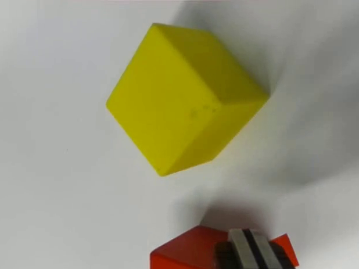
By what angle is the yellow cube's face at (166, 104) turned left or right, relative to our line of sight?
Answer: Left by 37°
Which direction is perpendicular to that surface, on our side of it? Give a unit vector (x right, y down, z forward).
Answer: [-0.57, 0.13, -0.81]
